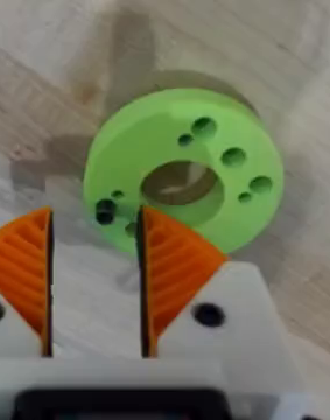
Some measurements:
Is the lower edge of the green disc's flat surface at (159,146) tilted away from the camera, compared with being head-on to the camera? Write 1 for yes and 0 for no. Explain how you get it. Normal (right, down, forward): x=0.05, y=0.59, z=-0.81
Result: 1
